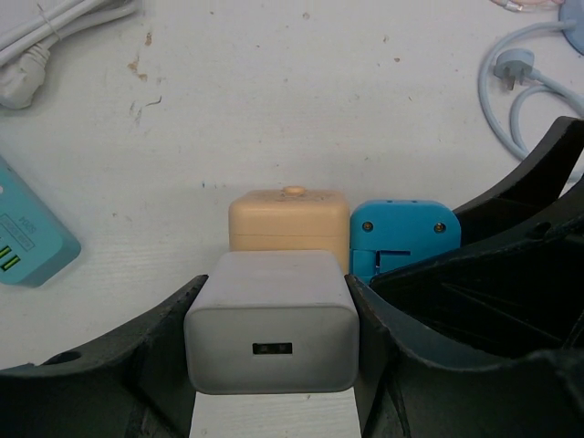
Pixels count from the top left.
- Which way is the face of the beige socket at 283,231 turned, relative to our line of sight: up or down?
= down
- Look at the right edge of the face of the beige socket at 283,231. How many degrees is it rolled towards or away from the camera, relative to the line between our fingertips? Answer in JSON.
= {"direction": "towards", "degrees": 4}
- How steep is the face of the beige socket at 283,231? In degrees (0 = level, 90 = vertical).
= 29 degrees
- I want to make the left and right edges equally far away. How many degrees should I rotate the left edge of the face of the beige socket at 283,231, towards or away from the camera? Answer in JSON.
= {"turn": "towards", "degrees": 6}
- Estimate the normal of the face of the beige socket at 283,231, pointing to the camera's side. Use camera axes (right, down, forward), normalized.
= (-0.08, 0.21, -0.98)
